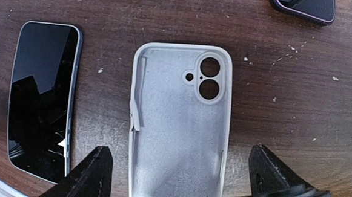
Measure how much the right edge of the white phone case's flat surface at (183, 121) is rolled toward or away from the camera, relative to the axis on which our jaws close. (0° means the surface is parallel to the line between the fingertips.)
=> 3 deg away
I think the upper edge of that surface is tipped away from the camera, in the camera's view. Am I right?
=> No
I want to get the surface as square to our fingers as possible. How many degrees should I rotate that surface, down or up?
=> Turn it 32 deg down
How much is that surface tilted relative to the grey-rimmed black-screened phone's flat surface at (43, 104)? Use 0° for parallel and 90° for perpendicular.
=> 1 deg
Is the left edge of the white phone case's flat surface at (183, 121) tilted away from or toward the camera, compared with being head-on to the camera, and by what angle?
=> 3 deg toward
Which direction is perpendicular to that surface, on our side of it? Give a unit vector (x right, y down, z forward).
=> x=0.02, y=0.09, z=-1.00
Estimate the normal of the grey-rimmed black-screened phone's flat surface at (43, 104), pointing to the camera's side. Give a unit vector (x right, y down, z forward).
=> x=0.02, y=0.06, z=-1.00
